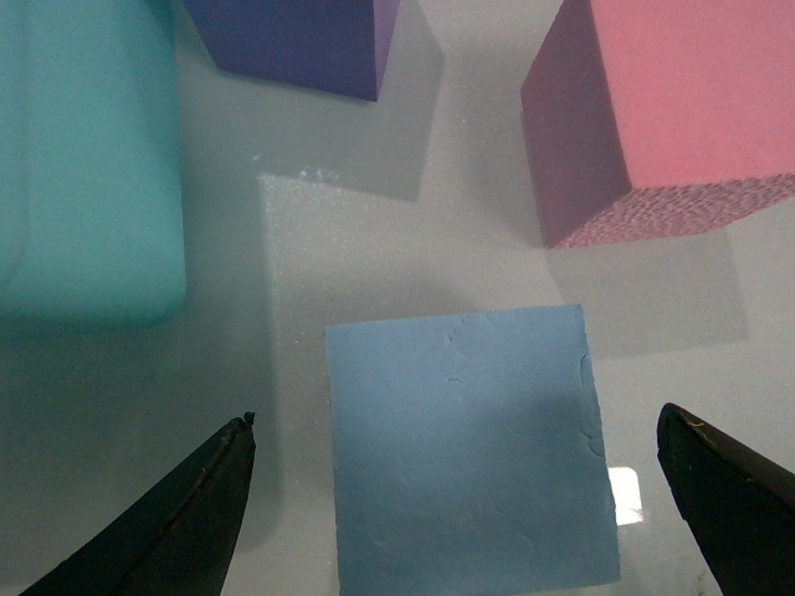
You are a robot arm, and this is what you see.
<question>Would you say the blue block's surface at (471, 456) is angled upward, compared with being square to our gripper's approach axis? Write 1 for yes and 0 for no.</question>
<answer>1</answer>
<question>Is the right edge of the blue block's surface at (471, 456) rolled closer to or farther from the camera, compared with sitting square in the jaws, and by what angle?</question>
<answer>1° farther.</answer>
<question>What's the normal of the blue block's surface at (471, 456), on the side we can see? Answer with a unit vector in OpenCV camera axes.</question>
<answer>[0.03, -0.18, -0.98]</answer>
